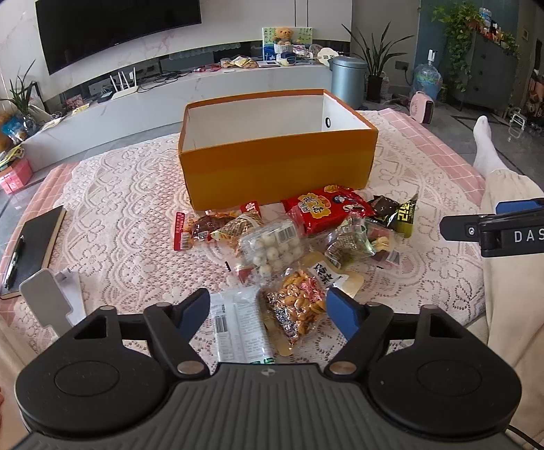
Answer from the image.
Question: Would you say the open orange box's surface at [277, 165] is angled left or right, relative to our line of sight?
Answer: right

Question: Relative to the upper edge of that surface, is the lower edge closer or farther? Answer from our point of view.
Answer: farther

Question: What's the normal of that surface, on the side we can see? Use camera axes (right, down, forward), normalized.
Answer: x=0.23, y=0.70, z=-0.67

